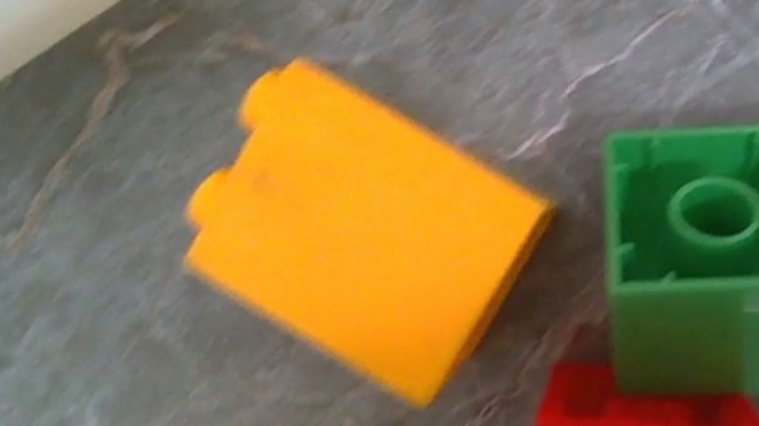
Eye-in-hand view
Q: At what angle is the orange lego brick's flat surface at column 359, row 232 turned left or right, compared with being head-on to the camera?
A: left by 20 deg
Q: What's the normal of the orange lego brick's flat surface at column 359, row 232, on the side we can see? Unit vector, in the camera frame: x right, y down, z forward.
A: x=-0.32, y=0.03, z=-0.95
